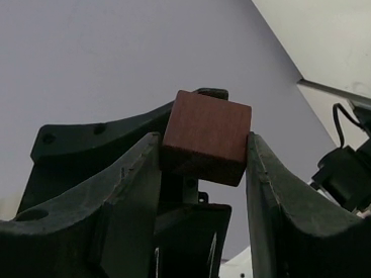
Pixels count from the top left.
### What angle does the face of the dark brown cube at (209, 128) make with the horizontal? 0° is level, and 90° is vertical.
64°

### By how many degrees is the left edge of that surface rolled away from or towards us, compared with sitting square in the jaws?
towards by 8°

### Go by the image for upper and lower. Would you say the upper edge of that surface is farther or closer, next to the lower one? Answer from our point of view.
farther

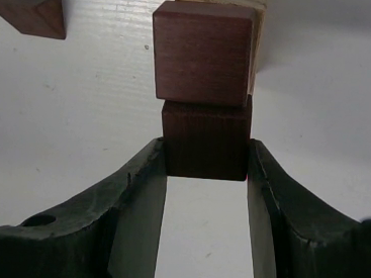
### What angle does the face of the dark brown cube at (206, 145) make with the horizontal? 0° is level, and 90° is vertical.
4°

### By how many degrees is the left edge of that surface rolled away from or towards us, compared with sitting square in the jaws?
away by 5°

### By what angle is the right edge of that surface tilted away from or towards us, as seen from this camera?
towards by 9°

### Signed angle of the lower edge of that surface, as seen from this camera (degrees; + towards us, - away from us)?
-39

